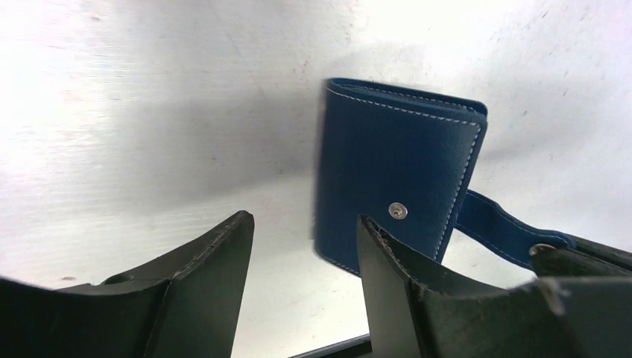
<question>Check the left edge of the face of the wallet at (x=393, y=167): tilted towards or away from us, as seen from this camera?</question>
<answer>away from us</answer>
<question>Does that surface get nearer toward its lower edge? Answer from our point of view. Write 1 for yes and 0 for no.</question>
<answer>0</answer>
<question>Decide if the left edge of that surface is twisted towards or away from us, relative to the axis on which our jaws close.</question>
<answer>away from us</answer>
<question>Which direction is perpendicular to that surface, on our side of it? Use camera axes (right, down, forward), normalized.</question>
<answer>x=-0.52, y=0.34, z=-0.79</answer>
